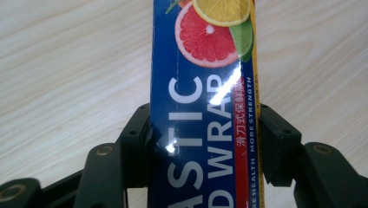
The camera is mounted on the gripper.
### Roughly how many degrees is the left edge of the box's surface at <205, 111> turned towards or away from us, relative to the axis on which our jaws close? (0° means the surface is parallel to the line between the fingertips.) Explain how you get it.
Normal (right, down, forward): x=-0.02, y=-0.18, z=-0.98
Line between the fingertips: x=1.00, y=0.00, z=0.00
Result: 1° away

